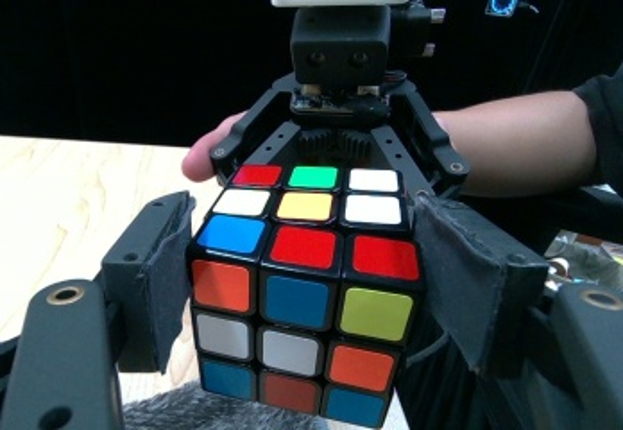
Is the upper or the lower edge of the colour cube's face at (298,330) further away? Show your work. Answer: Normal (right, down, forward): [-0.14, 0.42, -0.90]
Result: Lower
